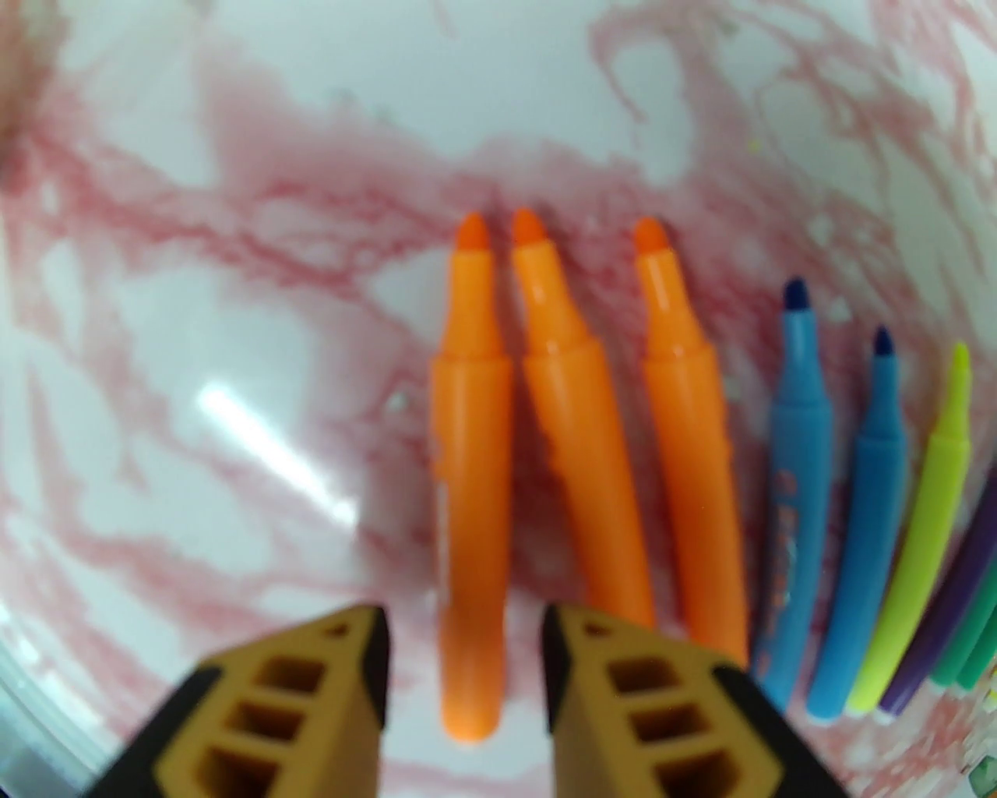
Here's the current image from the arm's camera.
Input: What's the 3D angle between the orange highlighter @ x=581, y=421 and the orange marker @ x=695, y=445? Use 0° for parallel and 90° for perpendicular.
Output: 4°
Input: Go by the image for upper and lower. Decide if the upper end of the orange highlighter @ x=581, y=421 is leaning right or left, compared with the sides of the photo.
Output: Left
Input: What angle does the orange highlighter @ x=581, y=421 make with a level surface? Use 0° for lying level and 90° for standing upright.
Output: 5°
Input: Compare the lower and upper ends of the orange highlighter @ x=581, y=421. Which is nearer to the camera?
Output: Upper
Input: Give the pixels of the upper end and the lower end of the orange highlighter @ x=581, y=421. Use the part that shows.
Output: x=517, y=210 and x=630, y=632
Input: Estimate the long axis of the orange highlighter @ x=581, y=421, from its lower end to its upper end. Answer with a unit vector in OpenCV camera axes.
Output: [-0.28, -0.96, -0.08]
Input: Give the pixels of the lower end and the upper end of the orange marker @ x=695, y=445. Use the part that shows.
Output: x=715, y=670 and x=643, y=219
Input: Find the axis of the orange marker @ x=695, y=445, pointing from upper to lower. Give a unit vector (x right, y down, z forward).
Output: [0.26, 0.96, 0.15]
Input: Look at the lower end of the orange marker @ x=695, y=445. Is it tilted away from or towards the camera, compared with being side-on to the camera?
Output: Away
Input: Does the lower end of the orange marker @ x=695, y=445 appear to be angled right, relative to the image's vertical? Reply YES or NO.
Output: YES
